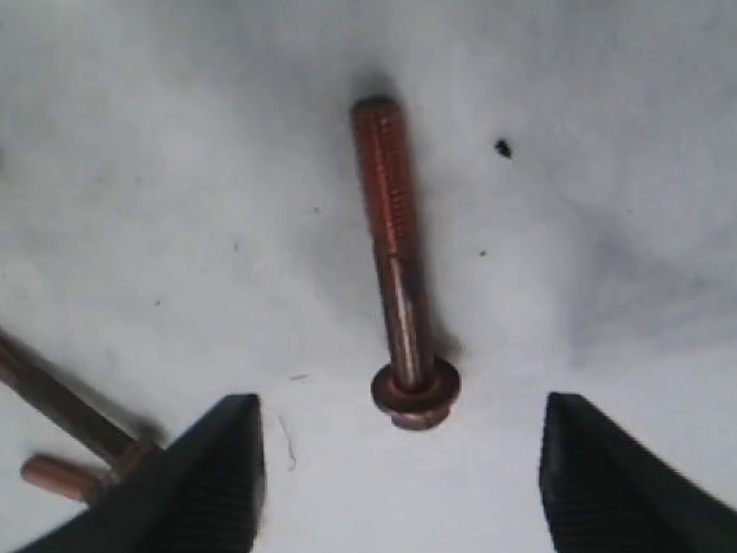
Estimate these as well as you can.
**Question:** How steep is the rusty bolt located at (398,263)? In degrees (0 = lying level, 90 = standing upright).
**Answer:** 4 deg

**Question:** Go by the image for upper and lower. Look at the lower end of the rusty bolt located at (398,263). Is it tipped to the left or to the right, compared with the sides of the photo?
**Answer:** right

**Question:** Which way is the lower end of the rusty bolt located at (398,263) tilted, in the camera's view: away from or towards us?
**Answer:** away

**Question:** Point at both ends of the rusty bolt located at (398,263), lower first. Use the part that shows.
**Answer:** (424,430) and (373,96)

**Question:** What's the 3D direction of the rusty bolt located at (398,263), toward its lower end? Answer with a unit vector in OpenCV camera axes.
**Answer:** [0.15, 0.83, 0.53]

